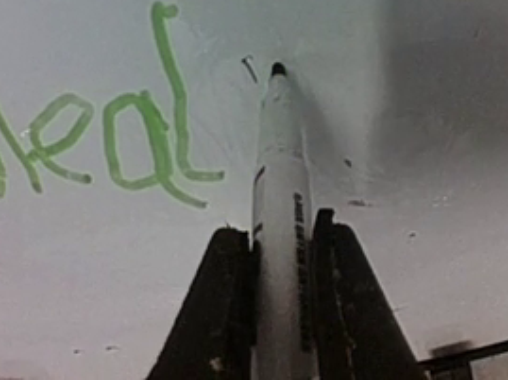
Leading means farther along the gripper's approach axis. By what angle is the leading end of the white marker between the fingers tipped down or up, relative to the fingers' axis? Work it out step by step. Ends: upper [282, 63]; lower [285, 379]
Axis, lower to upper (right, down, forward): x=0.04, y=-0.51, z=0.86
Fingers: x=0.03, y=-0.76, z=0.65
Result: Down by 19°.
